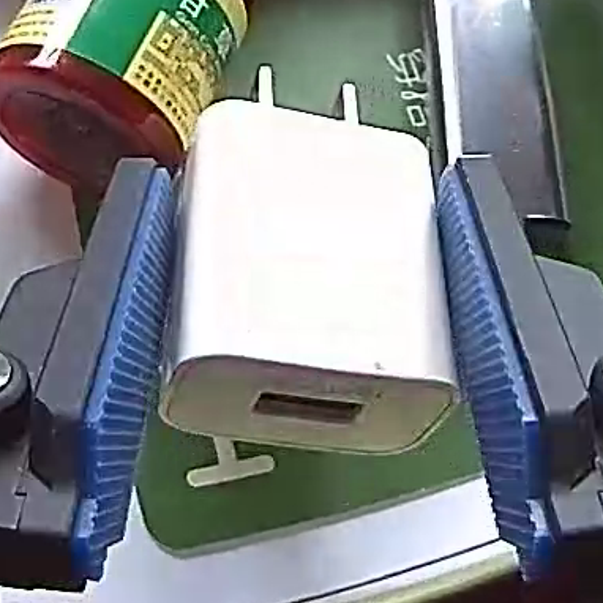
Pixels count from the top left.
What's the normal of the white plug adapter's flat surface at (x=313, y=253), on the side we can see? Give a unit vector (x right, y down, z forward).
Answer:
[0.18, -0.51, -0.84]
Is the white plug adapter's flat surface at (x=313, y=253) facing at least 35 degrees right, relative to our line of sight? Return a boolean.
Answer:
false
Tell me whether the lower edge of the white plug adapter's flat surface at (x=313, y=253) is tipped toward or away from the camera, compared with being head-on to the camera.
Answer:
toward
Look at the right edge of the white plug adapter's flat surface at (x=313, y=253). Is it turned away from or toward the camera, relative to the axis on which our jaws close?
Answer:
away
